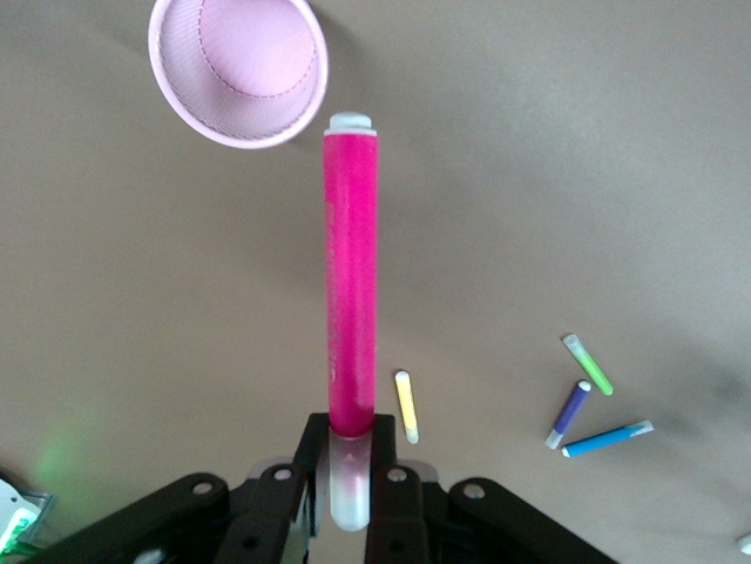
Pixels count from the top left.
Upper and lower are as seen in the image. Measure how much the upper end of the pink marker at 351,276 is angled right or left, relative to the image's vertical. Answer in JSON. {"direction": "left", "degrees": 1}
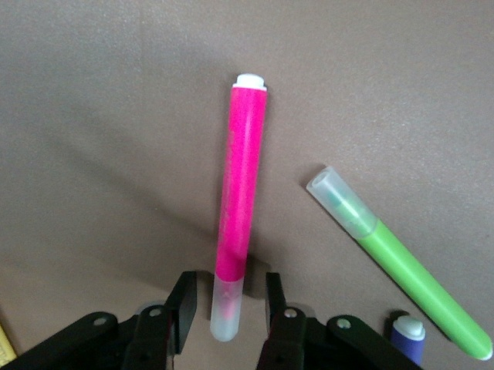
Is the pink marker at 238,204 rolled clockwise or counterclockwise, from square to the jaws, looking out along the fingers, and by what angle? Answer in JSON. {"direction": "clockwise", "degrees": 7}
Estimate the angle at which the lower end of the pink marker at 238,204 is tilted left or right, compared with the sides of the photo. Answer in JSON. {"direction": "left", "degrees": 6}
